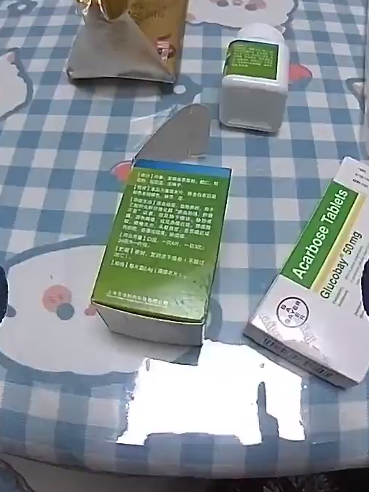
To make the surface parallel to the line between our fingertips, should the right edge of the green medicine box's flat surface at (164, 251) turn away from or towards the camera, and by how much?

Turn it away from the camera by 3 degrees

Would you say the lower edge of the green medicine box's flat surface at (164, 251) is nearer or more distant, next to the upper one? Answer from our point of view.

Nearer

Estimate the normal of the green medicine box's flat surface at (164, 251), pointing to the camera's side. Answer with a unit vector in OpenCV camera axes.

(-0.04, -0.41, -0.91)

